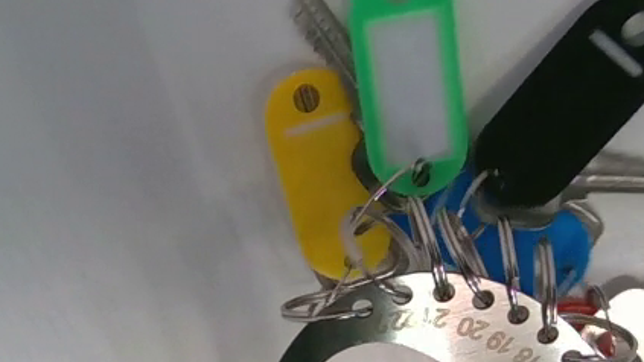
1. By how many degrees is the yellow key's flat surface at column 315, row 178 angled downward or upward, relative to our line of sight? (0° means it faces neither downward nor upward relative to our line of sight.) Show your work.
Normal (right, down, forward): (-0.12, 0.13, -0.98)
Result: Downward by 7°
